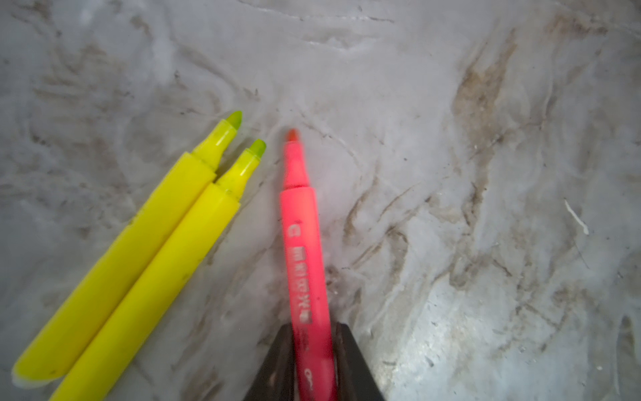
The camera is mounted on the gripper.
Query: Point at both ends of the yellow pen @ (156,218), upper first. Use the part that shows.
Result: (241,112) and (22,387)
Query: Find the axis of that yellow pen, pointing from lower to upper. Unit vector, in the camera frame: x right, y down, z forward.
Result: [0.58, -0.79, 0.19]
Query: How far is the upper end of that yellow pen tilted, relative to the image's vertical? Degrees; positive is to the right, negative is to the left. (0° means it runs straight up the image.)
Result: 38
